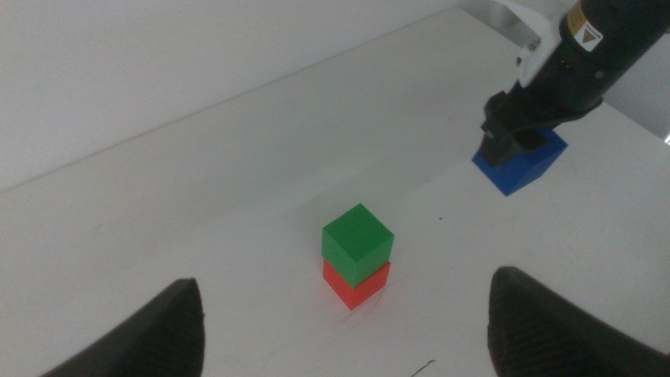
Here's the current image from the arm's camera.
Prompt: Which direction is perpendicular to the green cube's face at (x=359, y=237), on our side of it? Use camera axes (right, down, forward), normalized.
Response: [0.04, -0.61, -0.79]

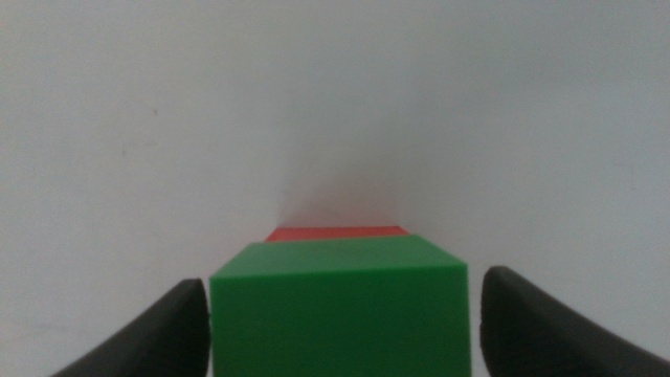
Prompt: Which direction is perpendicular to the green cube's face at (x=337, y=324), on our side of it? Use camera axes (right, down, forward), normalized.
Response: [0.03, -0.05, -1.00]

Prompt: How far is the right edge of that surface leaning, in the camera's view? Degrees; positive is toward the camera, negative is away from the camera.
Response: -2

